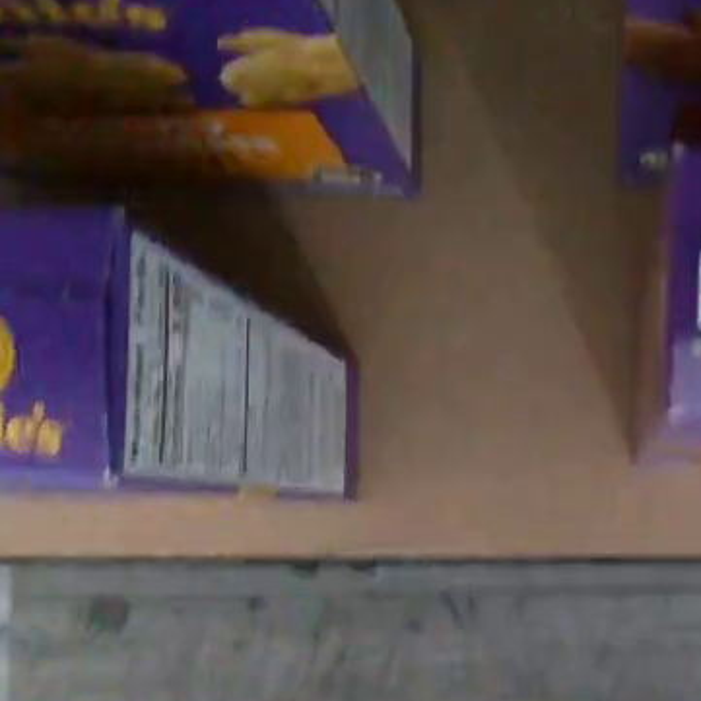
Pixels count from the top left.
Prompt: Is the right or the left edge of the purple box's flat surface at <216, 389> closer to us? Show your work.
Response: Normal (right, down, forward): x=0.98, y=0.00, z=-0.20
Result: The left edge

